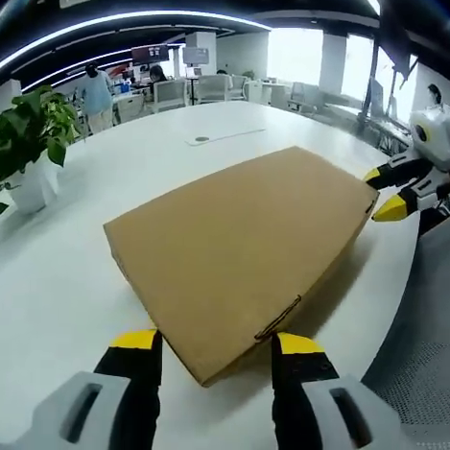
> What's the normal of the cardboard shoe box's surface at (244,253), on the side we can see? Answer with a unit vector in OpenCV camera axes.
[0.03, -0.71, -0.70]
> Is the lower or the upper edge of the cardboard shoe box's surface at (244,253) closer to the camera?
lower
